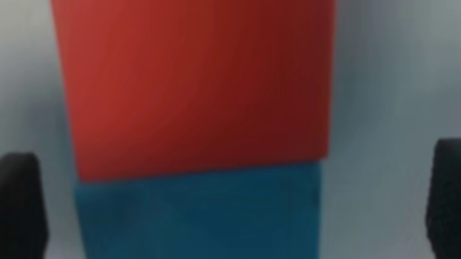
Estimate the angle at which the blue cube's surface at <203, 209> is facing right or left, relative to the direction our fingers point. 3° right.
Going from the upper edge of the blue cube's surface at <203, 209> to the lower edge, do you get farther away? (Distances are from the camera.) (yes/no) Yes.
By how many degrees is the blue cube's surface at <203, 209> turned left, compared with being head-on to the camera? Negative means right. -6
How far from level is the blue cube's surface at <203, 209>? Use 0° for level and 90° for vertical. 3°.
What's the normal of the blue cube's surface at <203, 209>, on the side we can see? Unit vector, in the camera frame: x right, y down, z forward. [0.12, 0.52, -0.85]
